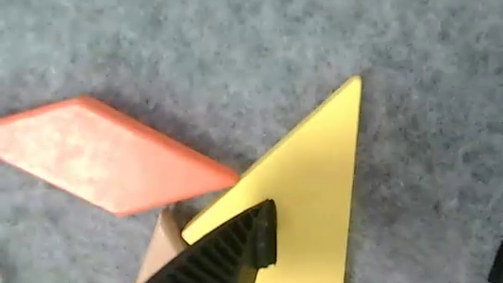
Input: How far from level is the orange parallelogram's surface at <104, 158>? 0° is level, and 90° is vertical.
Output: 3 degrees
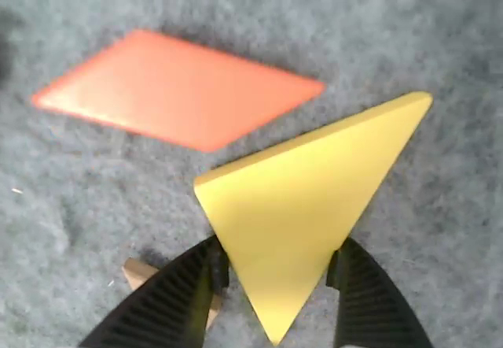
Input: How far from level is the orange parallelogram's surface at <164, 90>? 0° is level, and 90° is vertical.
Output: 2 degrees
